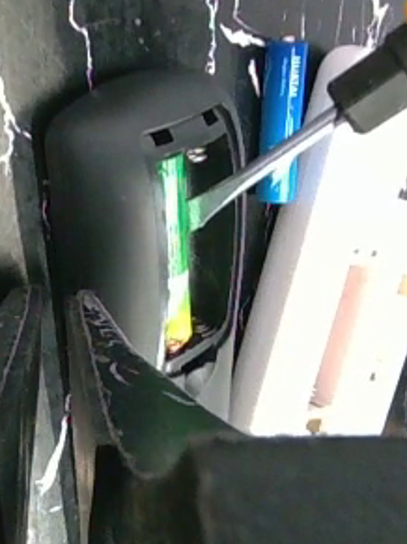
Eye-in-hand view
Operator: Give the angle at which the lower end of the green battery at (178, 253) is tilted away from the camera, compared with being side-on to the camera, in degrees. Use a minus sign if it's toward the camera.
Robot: 26
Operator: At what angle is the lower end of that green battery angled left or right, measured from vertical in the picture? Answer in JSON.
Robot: {"direction": "right", "degrees": 2}
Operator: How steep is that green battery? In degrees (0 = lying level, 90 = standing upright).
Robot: 1 degree
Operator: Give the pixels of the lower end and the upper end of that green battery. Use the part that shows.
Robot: (181, 352) and (174, 156)
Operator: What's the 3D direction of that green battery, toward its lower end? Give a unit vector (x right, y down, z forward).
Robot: [0.01, 0.89, 0.46]
